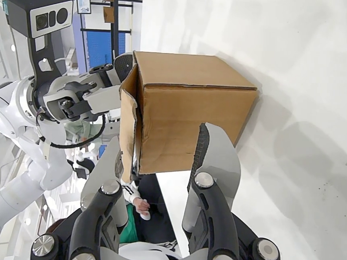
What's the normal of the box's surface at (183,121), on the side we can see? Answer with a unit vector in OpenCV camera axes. [0.26, 0.59, -0.76]
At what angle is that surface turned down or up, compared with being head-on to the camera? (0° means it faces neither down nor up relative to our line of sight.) down by 36 deg
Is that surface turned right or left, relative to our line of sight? right
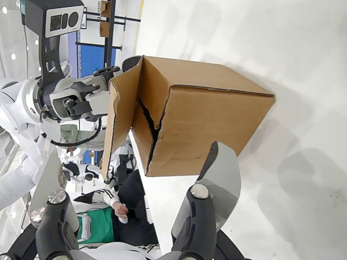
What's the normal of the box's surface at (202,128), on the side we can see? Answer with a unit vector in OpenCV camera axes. [0.29, 0.59, -0.76]
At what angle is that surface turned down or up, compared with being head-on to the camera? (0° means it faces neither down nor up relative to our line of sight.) down by 39 deg
